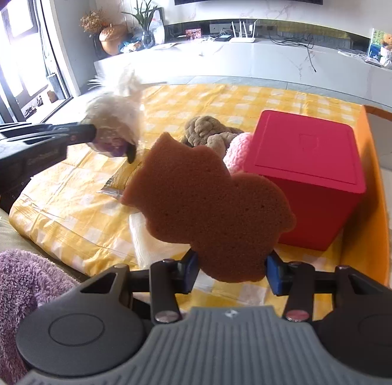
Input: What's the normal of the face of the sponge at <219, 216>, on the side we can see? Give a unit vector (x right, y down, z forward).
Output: [-0.21, -0.04, -0.98]
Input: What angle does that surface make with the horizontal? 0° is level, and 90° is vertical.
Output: 38°.
